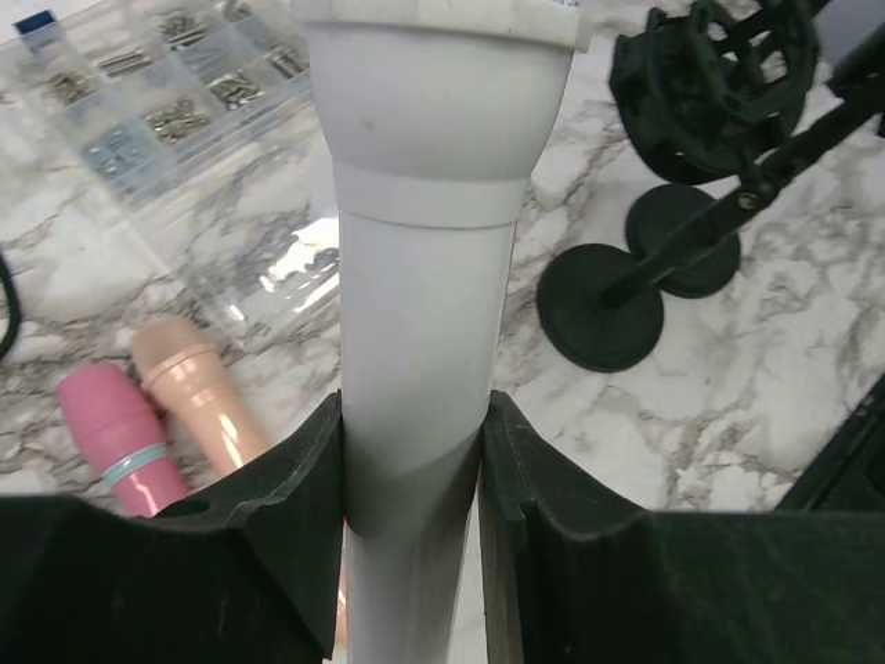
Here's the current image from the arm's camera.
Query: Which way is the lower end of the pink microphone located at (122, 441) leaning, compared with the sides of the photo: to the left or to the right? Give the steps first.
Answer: Ends: lower (163, 509); upper (79, 371)
Result: right
